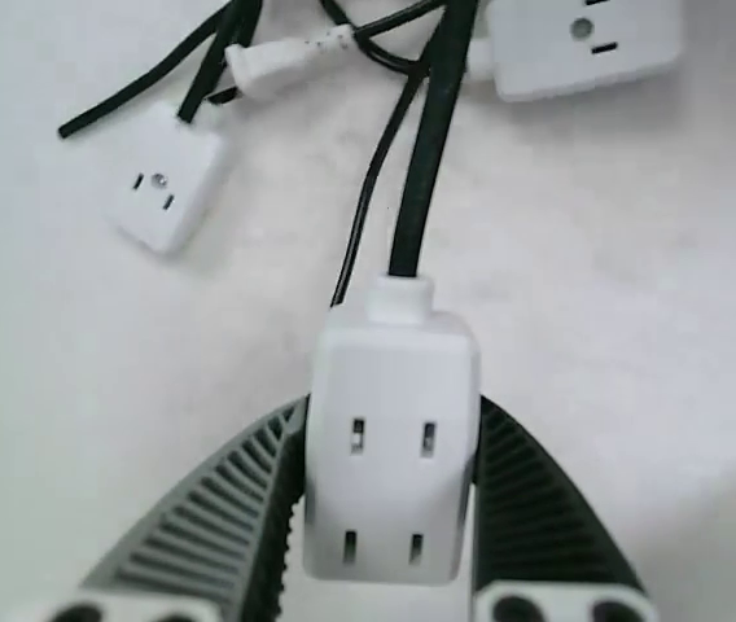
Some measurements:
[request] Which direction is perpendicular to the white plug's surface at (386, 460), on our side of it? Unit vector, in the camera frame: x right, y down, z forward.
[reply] (-0.05, 0.13, -0.99)
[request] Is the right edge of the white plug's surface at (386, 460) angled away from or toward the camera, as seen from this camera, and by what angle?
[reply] Toward by 1 degree.
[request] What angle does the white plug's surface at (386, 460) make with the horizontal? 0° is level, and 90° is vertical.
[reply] 15 degrees.
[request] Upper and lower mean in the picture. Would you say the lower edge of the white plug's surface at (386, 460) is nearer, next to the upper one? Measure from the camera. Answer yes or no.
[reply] No.
